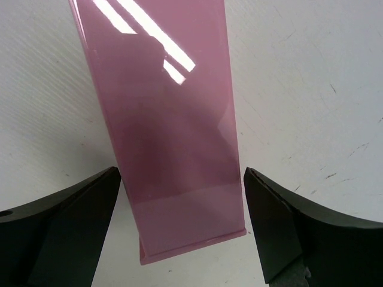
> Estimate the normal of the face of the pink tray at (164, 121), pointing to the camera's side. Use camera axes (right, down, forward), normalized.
[0.26, 0.29, -0.92]
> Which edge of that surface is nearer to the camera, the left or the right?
Left
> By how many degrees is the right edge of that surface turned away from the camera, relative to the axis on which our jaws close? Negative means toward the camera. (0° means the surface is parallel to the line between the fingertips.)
15
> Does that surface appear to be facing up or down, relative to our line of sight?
Down
